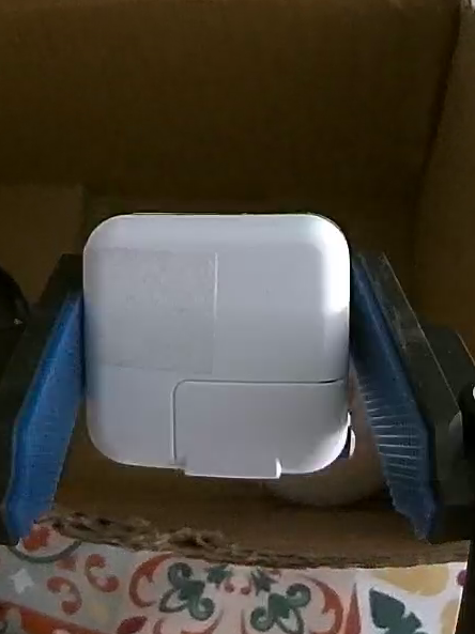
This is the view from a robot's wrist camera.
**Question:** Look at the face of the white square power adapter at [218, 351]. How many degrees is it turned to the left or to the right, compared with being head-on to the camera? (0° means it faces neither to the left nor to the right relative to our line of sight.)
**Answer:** 5° to the left.

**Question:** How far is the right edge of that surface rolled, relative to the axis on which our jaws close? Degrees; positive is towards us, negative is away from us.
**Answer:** 6

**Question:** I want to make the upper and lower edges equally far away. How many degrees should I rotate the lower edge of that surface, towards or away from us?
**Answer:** Turn it 4° towards us.

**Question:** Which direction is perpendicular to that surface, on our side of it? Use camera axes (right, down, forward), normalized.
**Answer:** x=-0.07, y=0.02, z=-1.00

